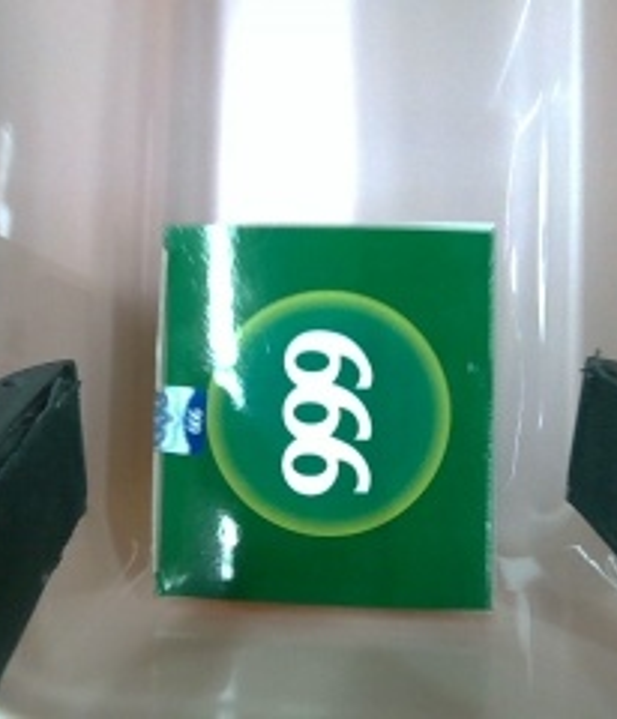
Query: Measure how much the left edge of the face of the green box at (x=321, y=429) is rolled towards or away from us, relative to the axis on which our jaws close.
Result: 6 deg away
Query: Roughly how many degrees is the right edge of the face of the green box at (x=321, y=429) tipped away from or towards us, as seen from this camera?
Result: 0 deg
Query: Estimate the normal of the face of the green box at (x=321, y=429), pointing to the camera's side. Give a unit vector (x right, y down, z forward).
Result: (-0.03, -0.07, -1.00)
